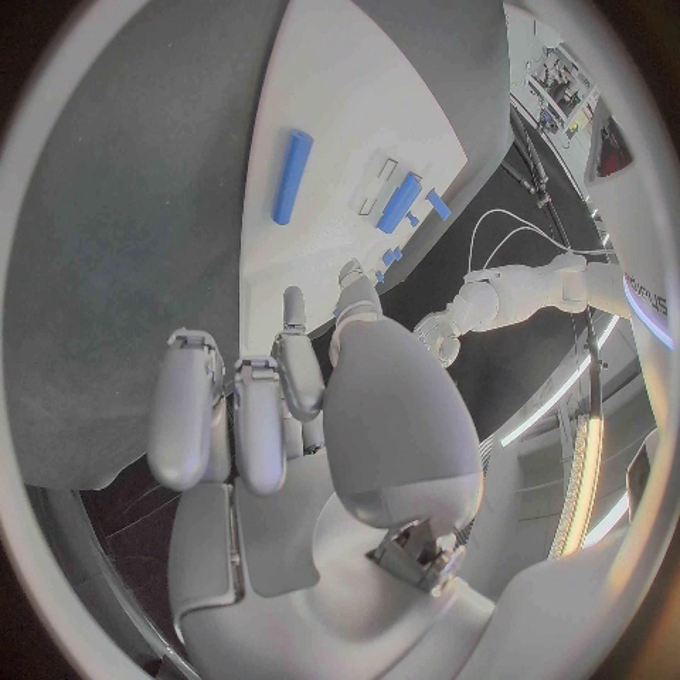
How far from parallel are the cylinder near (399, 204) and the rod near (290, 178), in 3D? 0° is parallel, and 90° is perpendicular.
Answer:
2 deg
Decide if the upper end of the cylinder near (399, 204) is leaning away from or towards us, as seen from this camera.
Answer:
Towards us
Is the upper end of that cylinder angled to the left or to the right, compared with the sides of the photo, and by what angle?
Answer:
To the right by 34 deg
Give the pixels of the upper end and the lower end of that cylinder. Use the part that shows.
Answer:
(418, 177) and (381, 231)
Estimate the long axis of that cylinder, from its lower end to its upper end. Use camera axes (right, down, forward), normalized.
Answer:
(0.47, -0.45, -0.76)
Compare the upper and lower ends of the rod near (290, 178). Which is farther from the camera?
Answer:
The lower end
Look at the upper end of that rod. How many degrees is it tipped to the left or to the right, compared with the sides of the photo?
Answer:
To the right by 15 deg
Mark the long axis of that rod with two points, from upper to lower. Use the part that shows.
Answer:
(304, 132) and (279, 224)
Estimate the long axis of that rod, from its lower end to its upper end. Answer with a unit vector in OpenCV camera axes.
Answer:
(0.44, -0.47, -0.77)
